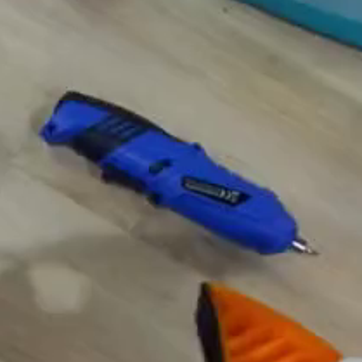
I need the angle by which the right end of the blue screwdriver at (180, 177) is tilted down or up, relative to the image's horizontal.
down by 30 degrees
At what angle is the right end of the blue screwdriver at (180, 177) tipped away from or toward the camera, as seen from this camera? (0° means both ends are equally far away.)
away by 6 degrees
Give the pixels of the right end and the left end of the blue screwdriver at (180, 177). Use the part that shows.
(314, 254) and (55, 105)
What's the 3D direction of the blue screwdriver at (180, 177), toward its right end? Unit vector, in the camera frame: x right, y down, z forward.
(0.85, 0.51, 0.11)
